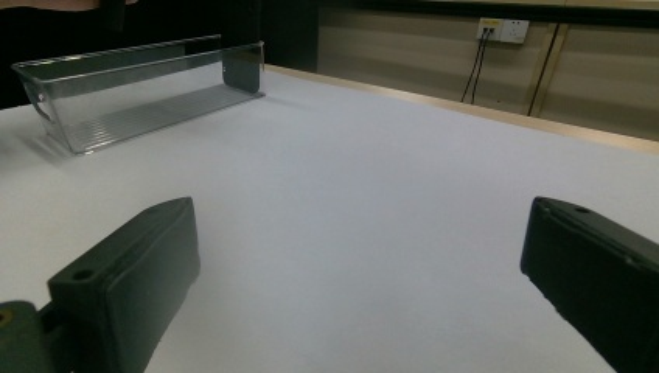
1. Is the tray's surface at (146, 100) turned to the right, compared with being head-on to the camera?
yes
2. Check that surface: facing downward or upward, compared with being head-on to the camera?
down
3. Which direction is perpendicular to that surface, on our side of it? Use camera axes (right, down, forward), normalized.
[0.78, 0.41, -0.48]
